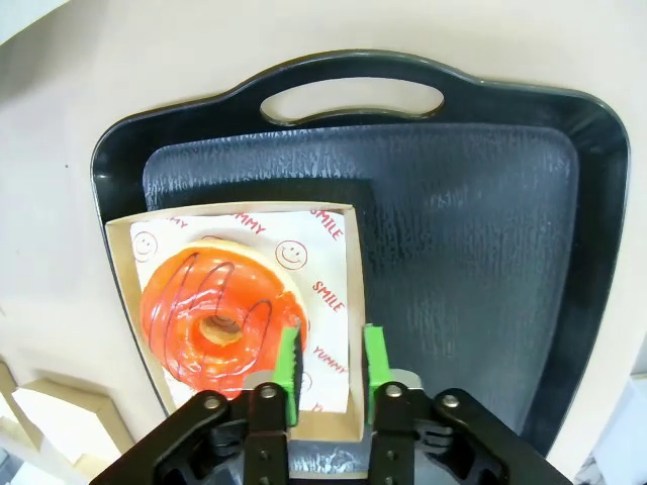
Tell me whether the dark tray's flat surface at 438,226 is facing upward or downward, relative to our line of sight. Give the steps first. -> Normal (right, down, forward): x=-0.11, y=0.34, z=-0.93
Result: downward
